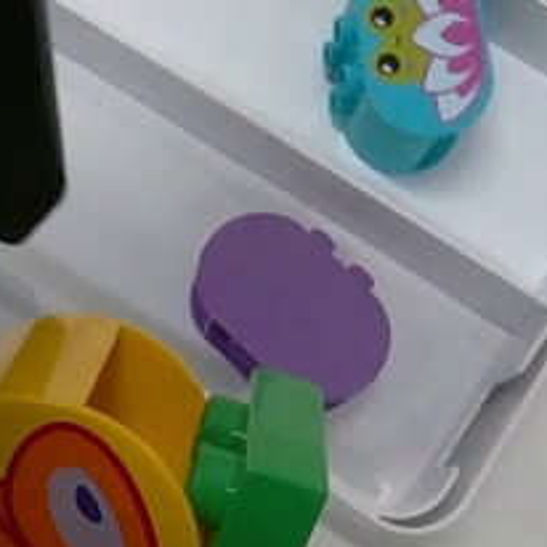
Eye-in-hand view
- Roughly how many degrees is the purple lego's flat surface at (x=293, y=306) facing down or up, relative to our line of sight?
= 13° up
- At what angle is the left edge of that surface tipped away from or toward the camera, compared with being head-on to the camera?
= 9° toward the camera
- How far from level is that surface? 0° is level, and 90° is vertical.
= 1°
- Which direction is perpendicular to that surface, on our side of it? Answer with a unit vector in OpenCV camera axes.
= [0.13, -0.26, -0.96]
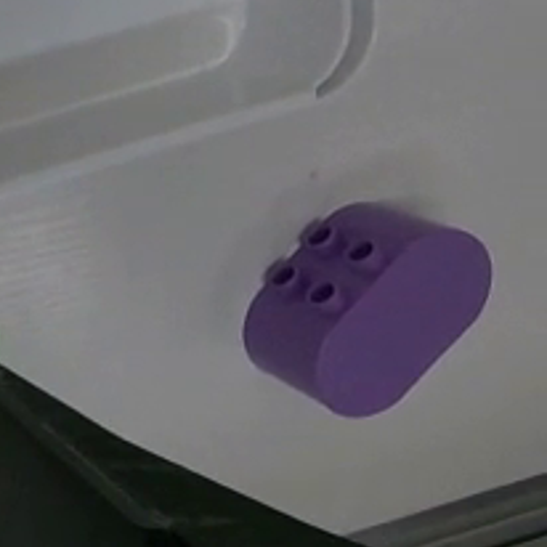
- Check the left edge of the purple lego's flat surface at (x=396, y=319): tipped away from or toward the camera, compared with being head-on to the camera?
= Toward the camera
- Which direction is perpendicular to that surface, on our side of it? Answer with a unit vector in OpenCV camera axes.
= [0.58, 0.32, -0.75]
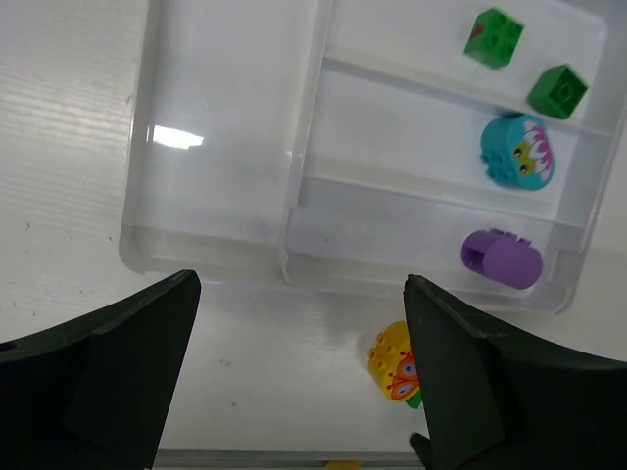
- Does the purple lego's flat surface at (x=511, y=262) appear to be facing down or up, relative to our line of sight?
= Down
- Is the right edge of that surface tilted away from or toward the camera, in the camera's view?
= Away from the camera
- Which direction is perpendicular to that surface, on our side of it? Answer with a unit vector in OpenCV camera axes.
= [0.23, 0.19, -0.95]
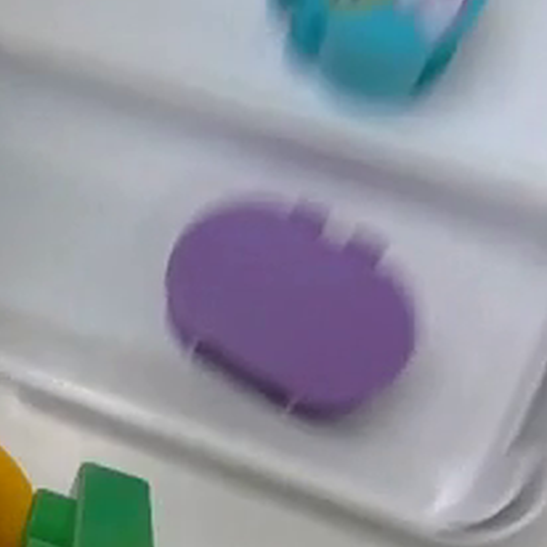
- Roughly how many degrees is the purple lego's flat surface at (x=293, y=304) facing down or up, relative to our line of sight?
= 12° up
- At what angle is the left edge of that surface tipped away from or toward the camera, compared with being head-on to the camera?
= 5° toward the camera
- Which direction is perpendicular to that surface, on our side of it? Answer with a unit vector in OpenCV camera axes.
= [0.07, -0.24, -0.97]
